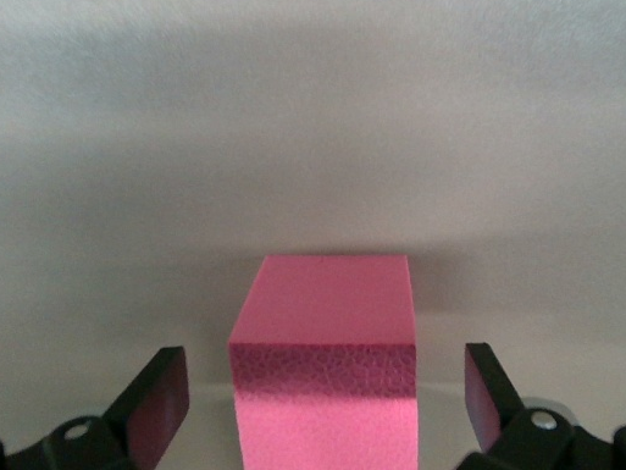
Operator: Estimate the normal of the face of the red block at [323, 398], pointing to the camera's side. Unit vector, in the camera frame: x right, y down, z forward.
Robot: [-0.13, 0.37, -0.92]
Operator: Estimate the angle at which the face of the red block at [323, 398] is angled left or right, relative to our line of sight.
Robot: 8 deg left
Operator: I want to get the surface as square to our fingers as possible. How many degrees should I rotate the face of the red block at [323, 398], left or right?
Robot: Turn it 3 deg right
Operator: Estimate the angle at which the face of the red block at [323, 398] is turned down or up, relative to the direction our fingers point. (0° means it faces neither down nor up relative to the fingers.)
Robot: 8 deg down
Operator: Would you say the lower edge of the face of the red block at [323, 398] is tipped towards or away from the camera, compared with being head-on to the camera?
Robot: Away from the camera
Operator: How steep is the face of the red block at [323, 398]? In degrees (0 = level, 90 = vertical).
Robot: 4 deg
